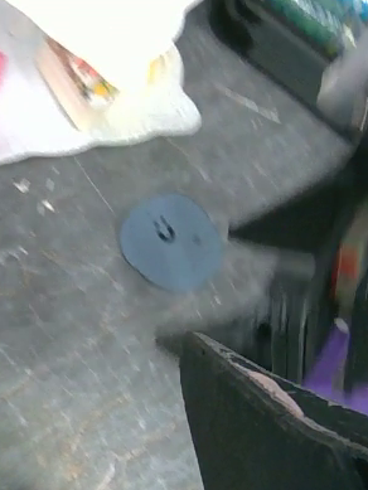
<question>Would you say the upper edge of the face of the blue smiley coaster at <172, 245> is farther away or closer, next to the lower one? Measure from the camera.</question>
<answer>farther away</answer>
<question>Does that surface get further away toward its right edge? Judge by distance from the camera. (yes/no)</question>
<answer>yes</answer>
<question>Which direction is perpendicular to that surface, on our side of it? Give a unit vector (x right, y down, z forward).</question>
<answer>(0.48, -0.25, -0.84)</answer>
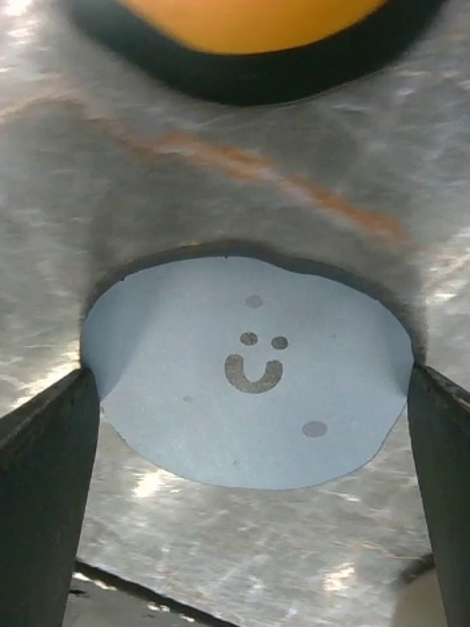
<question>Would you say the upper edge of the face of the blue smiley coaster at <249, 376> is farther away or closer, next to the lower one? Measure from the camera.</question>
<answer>closer</answer>
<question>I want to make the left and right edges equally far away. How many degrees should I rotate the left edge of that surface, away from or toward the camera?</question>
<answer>turn it 2 degrees toward the camera</answer>
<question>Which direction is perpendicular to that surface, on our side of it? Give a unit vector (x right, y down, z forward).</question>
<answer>(-0.05, 0.60, -0.80)</answer>
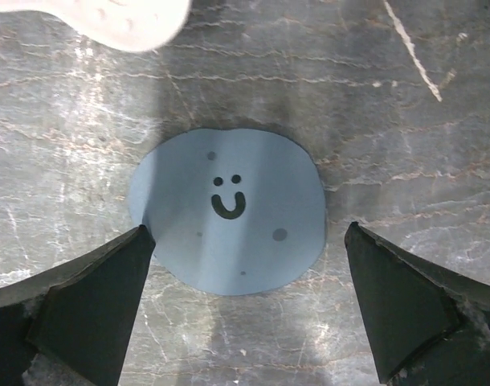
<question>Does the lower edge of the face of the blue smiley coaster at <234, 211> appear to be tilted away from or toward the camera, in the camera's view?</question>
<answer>away from the camera</answer>
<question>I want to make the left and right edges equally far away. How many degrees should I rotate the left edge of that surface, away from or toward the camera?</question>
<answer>turn it 1 degree away from the camera</answer>
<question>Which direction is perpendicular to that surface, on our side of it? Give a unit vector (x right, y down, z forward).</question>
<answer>(0.05, 0.42, -0.91)</answer>
